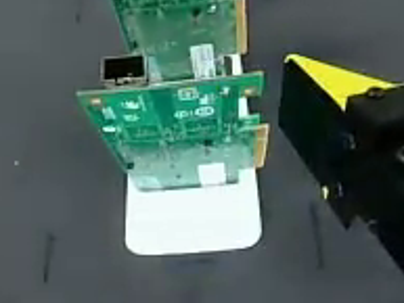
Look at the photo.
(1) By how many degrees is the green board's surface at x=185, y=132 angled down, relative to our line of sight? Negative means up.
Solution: 65
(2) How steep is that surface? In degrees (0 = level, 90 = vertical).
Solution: 90°
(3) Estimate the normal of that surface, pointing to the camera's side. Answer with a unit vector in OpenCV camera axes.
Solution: (0.08, 0.92, -0.38)
